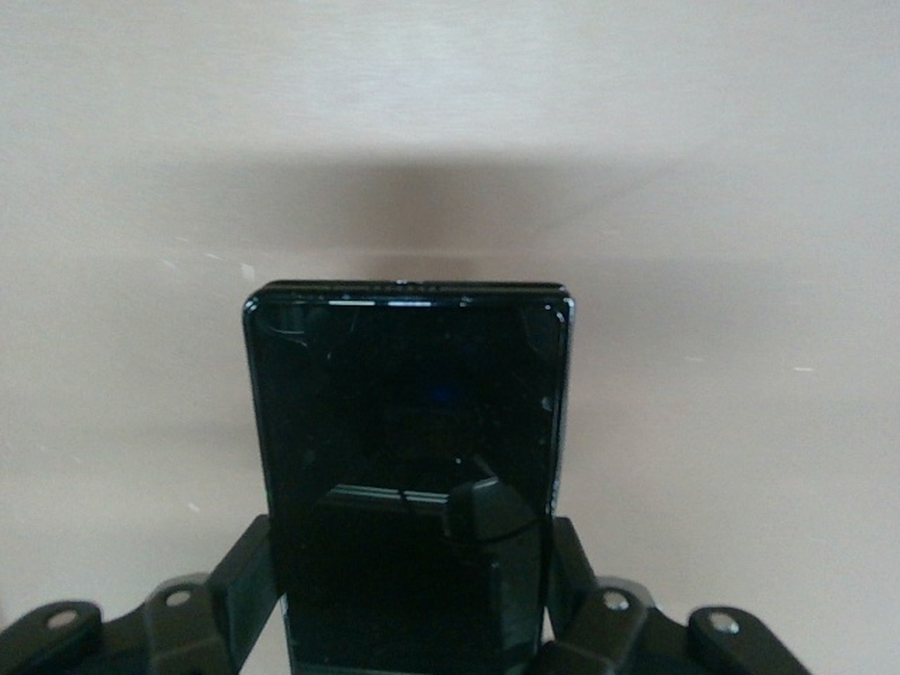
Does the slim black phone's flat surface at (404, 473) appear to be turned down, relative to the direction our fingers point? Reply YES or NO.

YES

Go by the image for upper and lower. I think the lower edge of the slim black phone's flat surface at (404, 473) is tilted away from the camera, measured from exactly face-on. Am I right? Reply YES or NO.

YES

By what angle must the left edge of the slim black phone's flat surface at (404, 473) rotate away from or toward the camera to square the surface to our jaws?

Turn it 2° toward the camera.

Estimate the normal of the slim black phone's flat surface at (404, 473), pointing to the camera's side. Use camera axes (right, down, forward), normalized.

x=-0.04, y=0.31, z=-0.95

